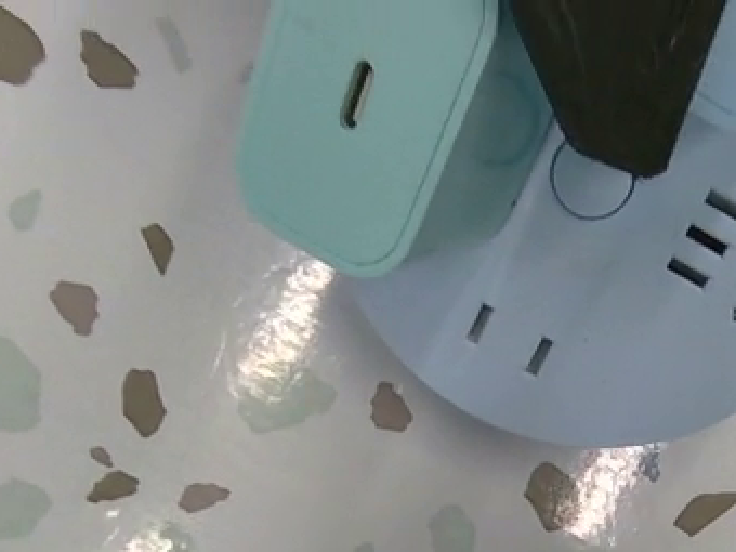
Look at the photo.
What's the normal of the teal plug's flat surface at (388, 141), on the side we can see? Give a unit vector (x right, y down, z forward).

x=-0.37, y=0.18, z=-0.91

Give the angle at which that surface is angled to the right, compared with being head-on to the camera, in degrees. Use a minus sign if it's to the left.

-20

